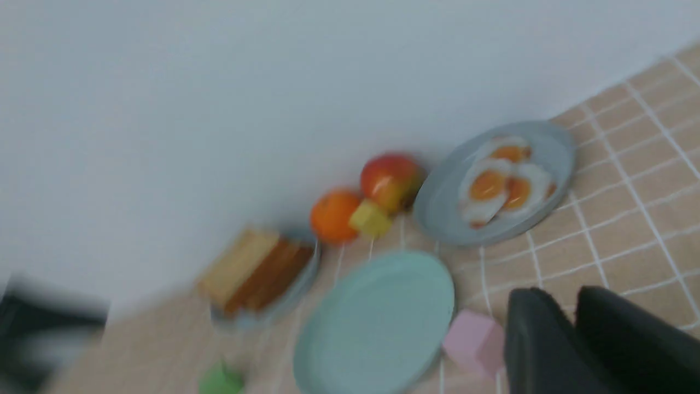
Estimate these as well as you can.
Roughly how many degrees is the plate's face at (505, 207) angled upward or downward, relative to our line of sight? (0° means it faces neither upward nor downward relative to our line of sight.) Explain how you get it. Normal (right, down, forward): (-0.53, -0.68, -0.51)
Result: 46 degrees up
